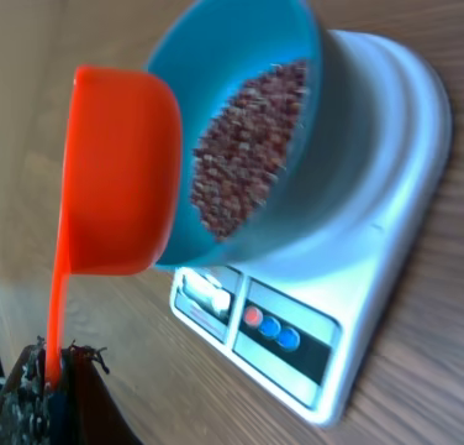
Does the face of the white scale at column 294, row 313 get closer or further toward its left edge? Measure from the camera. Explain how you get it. Normal (right, down, forward): (-0.72, -0.11, -0.68)
Result: further
